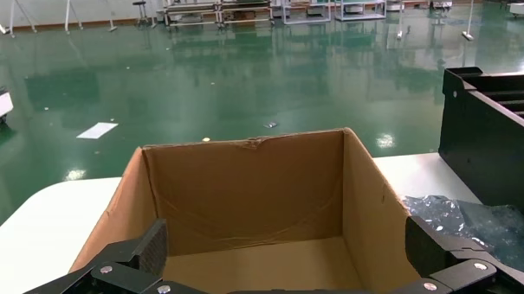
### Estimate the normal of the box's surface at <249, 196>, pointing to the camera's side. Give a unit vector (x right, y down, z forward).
(0.06, 0.49, -0.87)

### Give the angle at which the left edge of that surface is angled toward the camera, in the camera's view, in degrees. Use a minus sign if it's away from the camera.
2

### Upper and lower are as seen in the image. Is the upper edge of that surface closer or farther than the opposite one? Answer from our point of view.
closer

